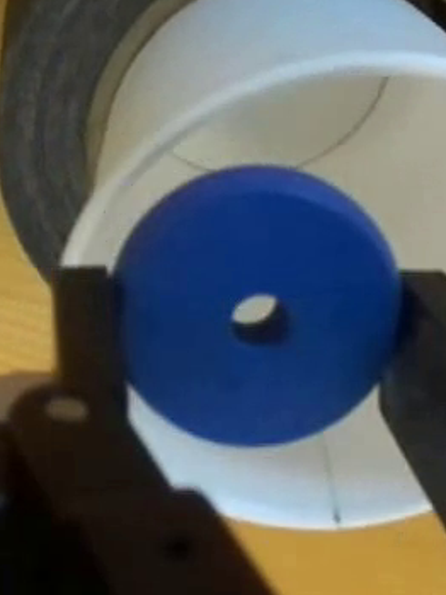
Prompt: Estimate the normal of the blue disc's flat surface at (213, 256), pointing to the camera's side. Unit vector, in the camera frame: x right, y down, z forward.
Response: x=0.05, y=0.36, z=-0.93

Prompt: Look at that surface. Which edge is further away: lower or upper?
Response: the lower edge

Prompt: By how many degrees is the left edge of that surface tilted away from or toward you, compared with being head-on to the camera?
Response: 3° toward me

